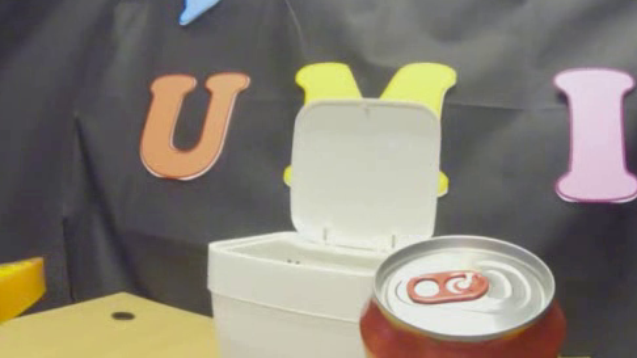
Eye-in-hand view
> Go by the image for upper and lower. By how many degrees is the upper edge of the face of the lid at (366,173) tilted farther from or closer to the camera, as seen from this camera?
2 degrees closer
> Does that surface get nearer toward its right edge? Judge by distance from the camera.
yes
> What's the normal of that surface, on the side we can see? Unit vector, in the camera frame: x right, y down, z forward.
x=-0.40, y=0.05, z=-0.92
